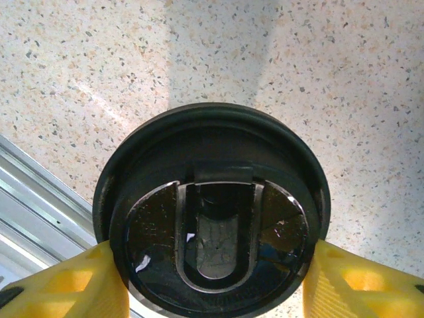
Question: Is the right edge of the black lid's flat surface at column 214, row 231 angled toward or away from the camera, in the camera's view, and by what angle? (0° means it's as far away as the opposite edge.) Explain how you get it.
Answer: Normal (right, down, forward): x=0.03, y=0.31, z=-0.95
Result: Away from the camera by 2°

